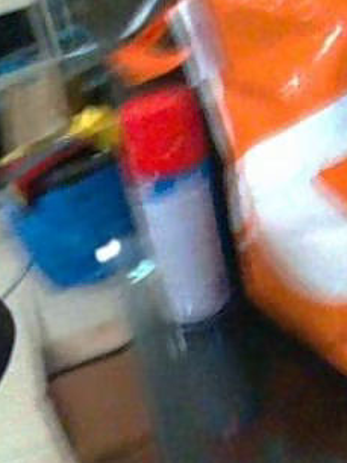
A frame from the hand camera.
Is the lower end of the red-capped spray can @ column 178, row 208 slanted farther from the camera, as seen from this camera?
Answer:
Yep
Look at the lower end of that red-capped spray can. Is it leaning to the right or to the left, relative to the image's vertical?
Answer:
To the right
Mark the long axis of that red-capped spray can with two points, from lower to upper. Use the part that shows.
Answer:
column 202, row 321 and column 153, row 91
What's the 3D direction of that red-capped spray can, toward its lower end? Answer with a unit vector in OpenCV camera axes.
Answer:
(0.19, 0.85, 0.49)
